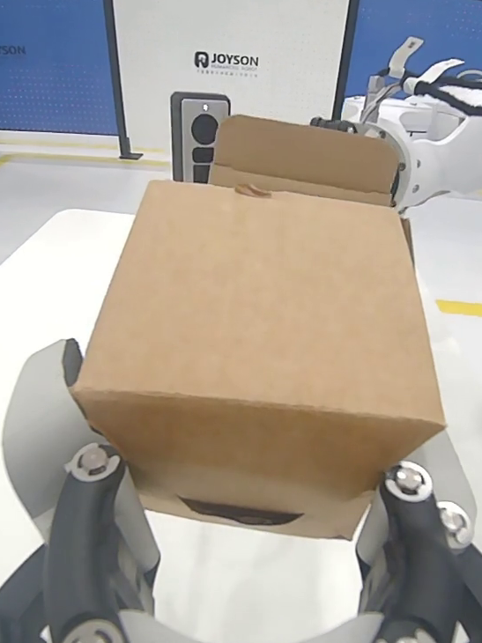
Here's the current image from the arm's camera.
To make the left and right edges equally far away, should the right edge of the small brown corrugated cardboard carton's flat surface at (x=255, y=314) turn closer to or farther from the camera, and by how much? Turn it closer to the camera by 4°.
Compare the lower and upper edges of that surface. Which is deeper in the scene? The upper edge.
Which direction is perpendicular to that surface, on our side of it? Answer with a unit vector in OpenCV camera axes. [0.03, -0.61, -0.79]
